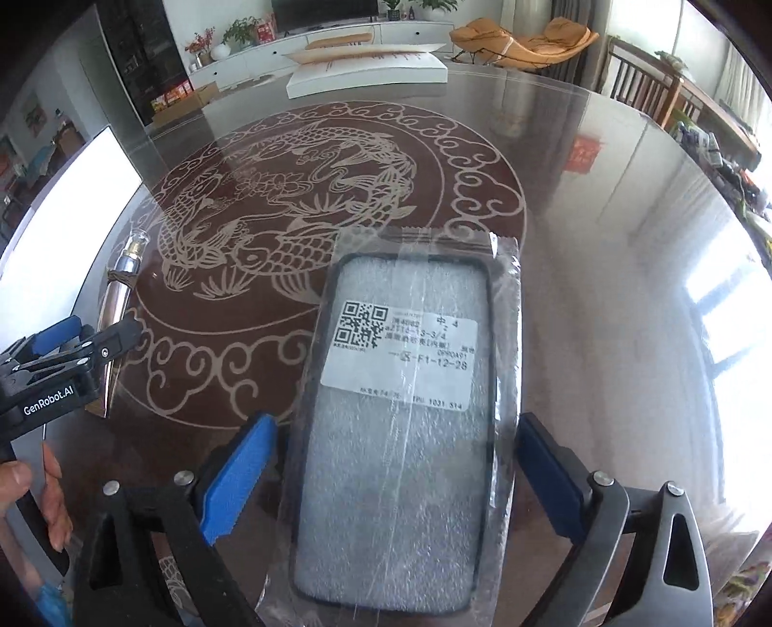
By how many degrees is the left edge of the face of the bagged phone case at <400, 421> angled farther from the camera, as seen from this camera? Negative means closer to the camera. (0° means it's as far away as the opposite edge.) 2
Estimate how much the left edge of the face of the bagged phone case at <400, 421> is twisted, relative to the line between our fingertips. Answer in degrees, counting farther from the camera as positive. 4
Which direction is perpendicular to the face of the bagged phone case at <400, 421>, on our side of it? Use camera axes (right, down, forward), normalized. x=-0.08, y=-0.47, z=-0.88
